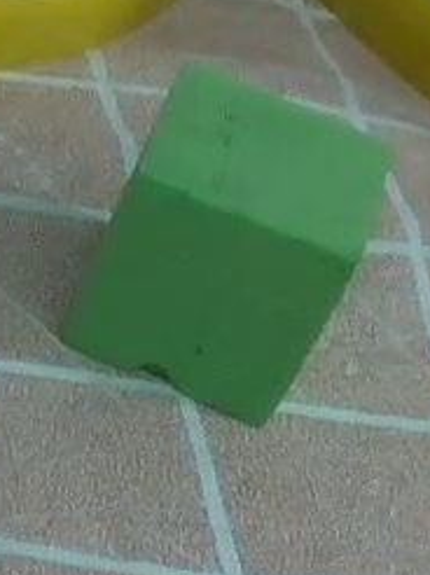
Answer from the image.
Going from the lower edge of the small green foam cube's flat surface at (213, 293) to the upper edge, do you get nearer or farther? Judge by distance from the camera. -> Nearer.
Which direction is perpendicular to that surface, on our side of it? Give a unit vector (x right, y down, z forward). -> (-0.16, 0.48, -0.86)
